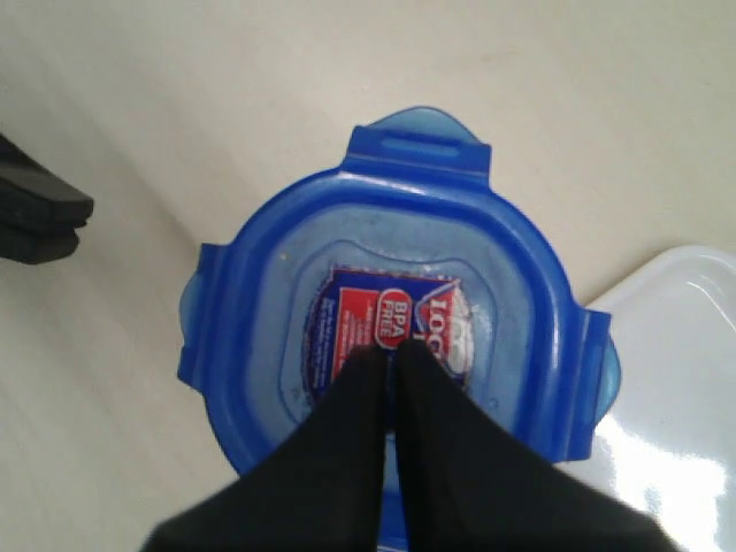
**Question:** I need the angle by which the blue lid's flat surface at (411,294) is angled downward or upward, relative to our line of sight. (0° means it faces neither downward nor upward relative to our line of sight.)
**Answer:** 1° upward.

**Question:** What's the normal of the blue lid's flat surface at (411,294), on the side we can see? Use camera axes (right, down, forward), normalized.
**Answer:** (-0.05, -0.04, -1.00)

